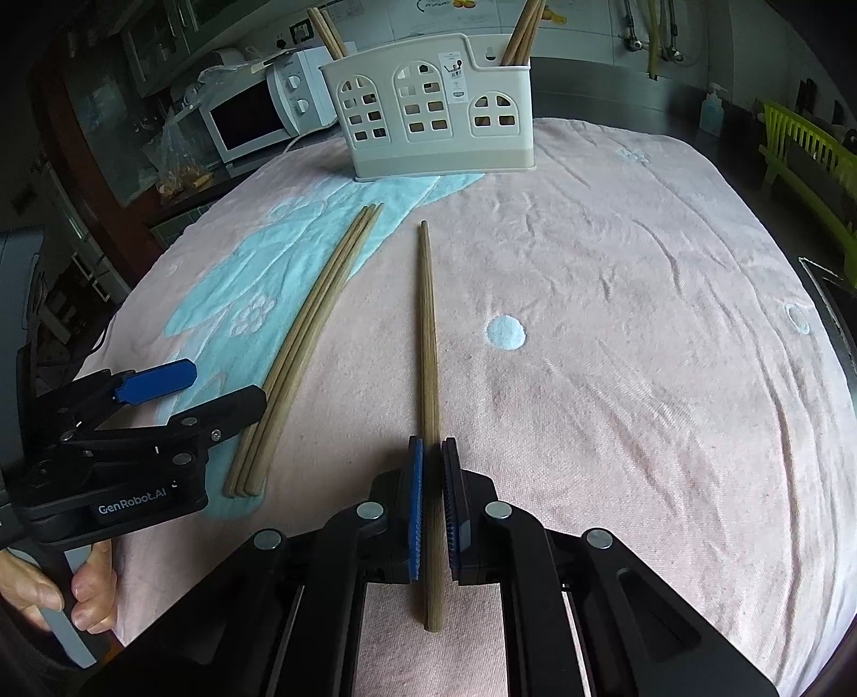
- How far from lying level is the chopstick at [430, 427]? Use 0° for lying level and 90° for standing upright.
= 0°
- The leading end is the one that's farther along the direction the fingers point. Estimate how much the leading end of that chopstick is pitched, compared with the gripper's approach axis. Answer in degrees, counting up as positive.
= 39
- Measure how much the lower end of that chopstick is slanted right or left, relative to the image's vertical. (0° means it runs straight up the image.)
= Right by 2°
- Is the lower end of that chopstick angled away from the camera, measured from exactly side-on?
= No
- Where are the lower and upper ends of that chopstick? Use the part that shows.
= [436, 631] and [424, 220]
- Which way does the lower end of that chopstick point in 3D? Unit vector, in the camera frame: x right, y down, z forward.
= x=0.02, y=0.78, z=-0.63
